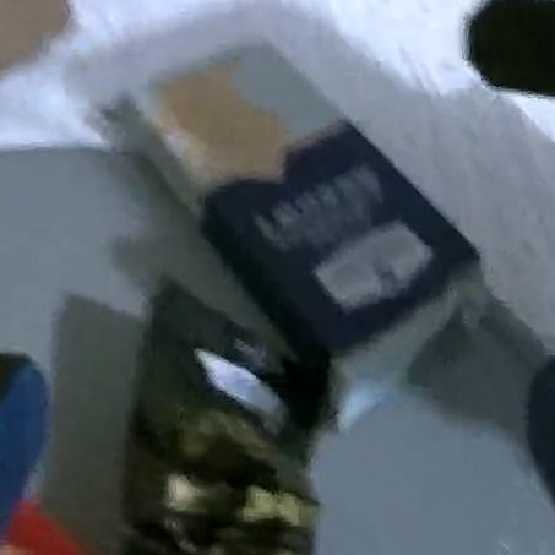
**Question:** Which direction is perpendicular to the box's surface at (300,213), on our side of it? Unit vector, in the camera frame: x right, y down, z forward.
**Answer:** (0.07, -0.55, -0.83)

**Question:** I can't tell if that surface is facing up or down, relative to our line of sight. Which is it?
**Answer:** up

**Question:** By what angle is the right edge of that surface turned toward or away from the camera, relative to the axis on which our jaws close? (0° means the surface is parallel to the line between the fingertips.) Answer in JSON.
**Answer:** {"direction": "away", "degrees": 3}

